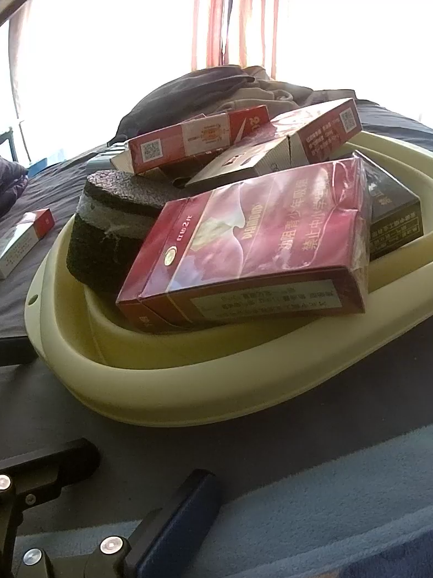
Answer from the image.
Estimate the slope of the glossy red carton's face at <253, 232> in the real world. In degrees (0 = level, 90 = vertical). 16 deg
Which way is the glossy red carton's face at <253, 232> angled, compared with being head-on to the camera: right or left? Left
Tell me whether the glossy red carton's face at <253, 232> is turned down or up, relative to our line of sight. Up
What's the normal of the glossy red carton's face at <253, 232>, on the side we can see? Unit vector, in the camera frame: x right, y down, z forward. x=-0.47, y=-0.62, z=-0.63
